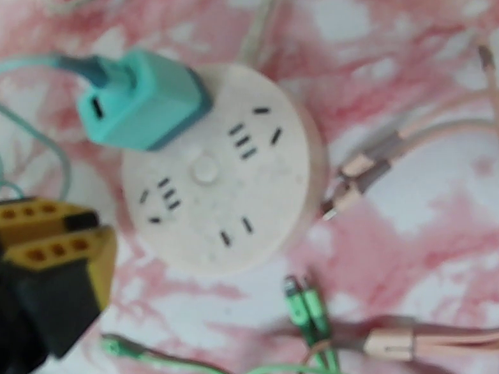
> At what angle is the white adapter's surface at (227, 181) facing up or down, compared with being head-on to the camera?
Up by 3°
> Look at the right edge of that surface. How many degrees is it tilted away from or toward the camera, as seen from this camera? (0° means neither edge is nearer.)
Toward by 28°
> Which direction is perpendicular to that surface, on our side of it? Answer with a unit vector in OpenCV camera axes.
(-0.42, -0.04, -0.91)
